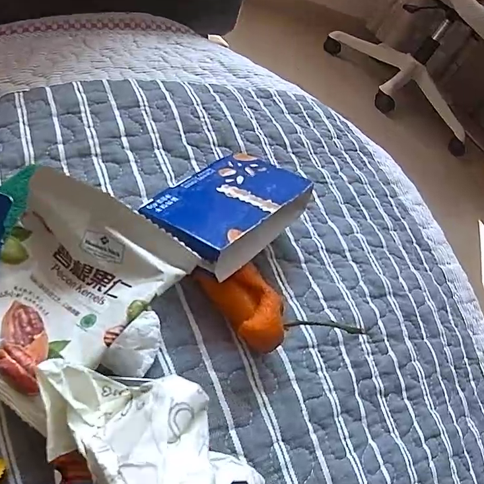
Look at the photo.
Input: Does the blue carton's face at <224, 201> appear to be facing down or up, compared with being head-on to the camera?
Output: up
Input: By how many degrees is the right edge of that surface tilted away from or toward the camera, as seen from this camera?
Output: away from the camera by 4°
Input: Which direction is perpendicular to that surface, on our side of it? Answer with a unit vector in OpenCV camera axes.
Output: (0.07, -0.77, -0.64)
